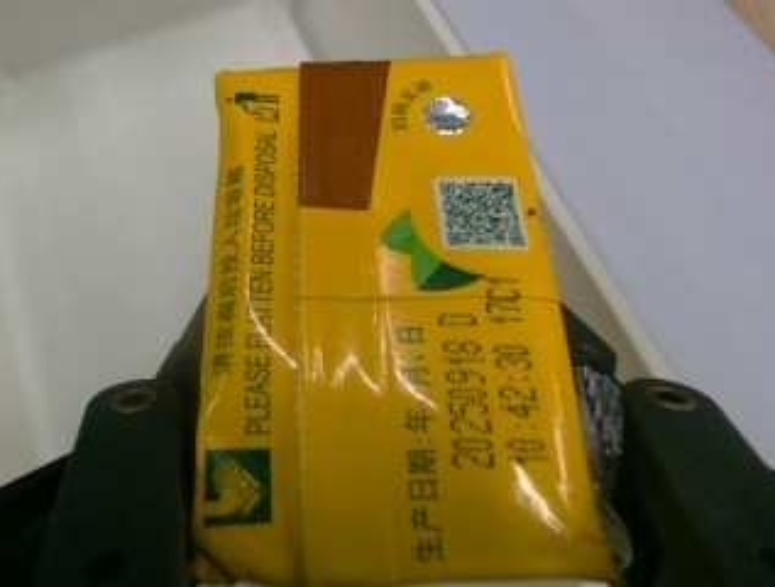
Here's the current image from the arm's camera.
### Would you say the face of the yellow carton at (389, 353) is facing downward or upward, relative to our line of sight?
Up.

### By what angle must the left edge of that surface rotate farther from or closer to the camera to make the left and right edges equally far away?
Turn it 2 degrees farther from the camera.

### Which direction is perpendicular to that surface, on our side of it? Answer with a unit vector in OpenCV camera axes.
[0.02, -0.35, -0.93]

